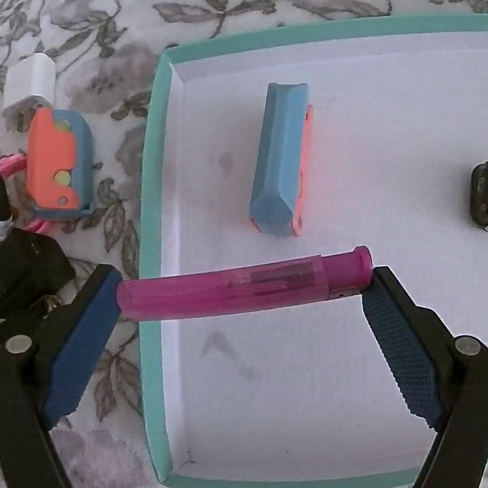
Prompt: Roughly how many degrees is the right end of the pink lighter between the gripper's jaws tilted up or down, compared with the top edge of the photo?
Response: 8° up

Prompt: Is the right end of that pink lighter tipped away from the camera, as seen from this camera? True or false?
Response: false

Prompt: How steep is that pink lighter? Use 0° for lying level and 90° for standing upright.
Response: 3°

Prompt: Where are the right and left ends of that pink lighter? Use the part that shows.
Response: (373, 267) and (117, 304)

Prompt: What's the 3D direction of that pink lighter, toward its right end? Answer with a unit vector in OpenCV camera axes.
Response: [0.98, -0.16, -0.12]

